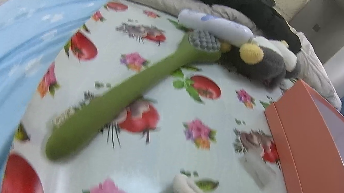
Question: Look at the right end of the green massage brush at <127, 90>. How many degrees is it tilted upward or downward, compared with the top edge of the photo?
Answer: 36° up

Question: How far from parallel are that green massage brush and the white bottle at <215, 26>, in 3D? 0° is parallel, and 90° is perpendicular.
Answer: 75°

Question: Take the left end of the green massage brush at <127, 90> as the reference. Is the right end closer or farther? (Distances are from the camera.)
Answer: farther

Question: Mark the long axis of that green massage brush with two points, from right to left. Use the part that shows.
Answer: <216, 37> and <49, 159>

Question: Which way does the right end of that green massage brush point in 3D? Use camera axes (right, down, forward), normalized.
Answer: (0.48, -0.45, 0.75)

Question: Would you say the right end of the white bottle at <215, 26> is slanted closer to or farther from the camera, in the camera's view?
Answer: closer

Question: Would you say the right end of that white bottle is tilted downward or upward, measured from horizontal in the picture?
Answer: down

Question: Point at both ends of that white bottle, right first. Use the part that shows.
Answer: <251, 41> and <178, 15>

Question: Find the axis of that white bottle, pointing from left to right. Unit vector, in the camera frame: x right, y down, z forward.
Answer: (0.72, 0.45, -0.52)

